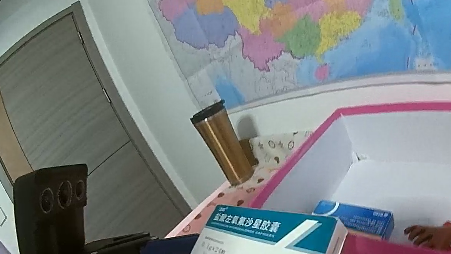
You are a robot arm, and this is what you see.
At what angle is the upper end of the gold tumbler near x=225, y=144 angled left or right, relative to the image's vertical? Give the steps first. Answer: Ends: upper x=206, y=107; lower x=245, y=181
Result: Left by 28°.
